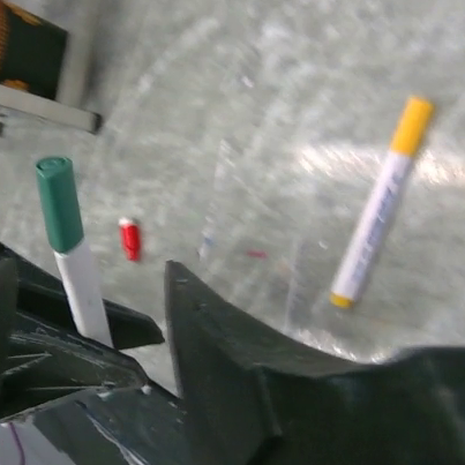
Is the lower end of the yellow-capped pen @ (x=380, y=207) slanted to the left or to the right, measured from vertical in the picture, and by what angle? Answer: Left by 21 degrees
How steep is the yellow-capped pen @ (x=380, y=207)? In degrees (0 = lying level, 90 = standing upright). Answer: 1 degree
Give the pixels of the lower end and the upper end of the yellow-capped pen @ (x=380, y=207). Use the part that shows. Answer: (x=342, y=308) and (x=421, y=98)
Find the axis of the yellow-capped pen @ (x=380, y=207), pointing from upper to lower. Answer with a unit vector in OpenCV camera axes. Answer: [-0.30, 0.94, 0.15]
